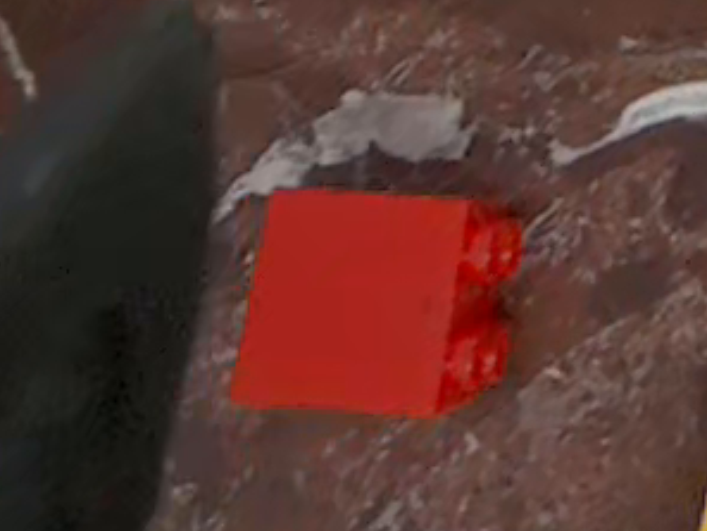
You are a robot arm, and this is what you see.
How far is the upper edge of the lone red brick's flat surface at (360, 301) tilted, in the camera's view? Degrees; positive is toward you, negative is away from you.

1

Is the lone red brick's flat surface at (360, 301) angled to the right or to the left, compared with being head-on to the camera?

Left

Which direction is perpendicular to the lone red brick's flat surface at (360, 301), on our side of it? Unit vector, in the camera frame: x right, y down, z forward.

x=-0.30, y=0.00, z=-0.95

